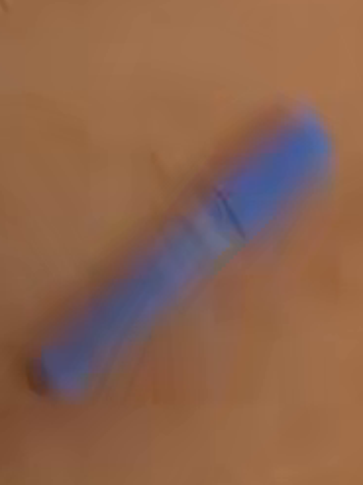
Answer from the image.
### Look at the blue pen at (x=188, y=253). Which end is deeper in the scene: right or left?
The right end.

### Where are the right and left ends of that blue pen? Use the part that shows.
(x=322, y=125) and (x=42, y=390)

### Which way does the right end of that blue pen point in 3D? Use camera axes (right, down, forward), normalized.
x=0.56, y=-0.55, z=0.62

